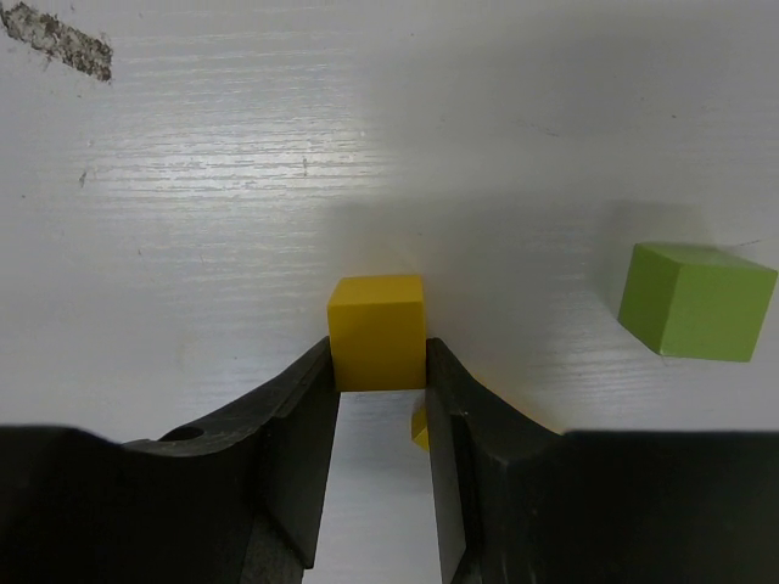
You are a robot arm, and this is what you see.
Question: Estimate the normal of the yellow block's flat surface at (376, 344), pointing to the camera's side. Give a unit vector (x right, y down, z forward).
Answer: [-0.05, 0.27, -0.96]

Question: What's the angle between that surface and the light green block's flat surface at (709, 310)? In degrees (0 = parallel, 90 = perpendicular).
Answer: 1°

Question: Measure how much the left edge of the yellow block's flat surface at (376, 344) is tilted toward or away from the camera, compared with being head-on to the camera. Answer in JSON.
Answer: {"direction": "away", "degrees": 5}

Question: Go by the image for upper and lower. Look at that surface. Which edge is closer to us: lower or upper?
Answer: upper

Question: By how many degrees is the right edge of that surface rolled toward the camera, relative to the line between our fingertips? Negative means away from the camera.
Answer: 1

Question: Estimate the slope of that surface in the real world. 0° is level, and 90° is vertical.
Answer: 1°

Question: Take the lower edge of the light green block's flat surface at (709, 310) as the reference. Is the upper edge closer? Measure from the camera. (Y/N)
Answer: Y

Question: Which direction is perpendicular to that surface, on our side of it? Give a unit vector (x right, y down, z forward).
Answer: [-0.07, 0.28, -0.96]

